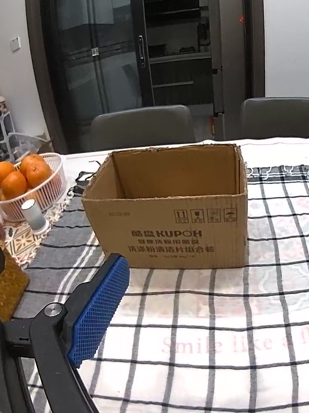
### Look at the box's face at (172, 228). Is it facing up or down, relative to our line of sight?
down

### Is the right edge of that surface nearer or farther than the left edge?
nearer

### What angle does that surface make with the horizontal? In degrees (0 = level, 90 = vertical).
89°

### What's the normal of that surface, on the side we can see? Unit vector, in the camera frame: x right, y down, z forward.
(-0.19, 0.64, -0.75)

